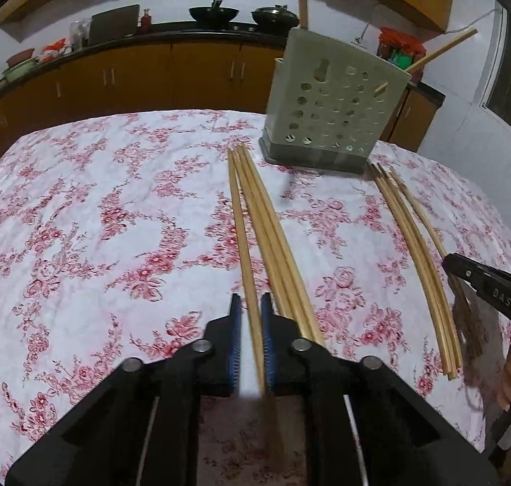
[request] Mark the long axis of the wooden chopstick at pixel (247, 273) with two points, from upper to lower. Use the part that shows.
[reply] (229, 151) and (266, 394)
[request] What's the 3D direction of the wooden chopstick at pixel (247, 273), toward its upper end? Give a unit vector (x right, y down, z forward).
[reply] x=-0.15, y=-0.79, z=0.60
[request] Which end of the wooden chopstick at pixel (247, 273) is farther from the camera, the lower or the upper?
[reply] Upper.
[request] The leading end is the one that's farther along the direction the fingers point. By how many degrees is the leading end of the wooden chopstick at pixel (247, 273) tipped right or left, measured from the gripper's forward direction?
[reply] Left by 10 degrees.
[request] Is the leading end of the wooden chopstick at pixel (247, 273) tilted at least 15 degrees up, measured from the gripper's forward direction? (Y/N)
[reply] Y
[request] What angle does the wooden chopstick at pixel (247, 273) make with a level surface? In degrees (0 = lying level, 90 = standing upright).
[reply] 0 degrees.
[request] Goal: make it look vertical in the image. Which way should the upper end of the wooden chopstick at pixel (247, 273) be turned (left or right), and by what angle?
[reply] Turn it right by 9 degrees.
